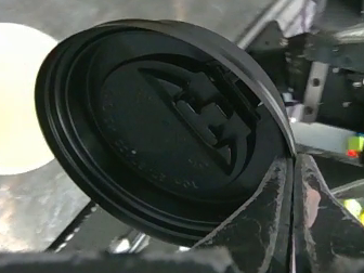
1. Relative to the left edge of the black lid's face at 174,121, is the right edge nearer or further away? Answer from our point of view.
nearer
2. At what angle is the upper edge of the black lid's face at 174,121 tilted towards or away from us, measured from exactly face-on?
towards us by 37 degrees
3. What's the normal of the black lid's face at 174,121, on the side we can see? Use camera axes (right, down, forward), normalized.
[-0.40, 0.57, -0.72]
